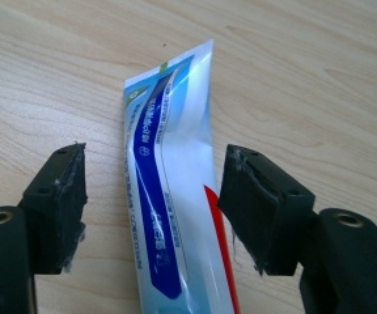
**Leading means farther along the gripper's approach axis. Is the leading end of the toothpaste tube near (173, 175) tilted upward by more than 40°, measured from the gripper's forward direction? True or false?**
true

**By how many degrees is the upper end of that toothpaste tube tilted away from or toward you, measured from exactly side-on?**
23° away from me

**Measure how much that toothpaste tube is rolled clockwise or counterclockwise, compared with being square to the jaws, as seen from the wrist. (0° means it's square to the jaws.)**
2° counterclockwise

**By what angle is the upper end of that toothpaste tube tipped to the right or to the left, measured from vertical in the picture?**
5° to the left

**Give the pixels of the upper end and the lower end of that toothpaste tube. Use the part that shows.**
(162, 47) and (185, 313)

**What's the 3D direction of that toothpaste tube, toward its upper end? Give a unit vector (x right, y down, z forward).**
[-0.10, -0.92, 0.38]

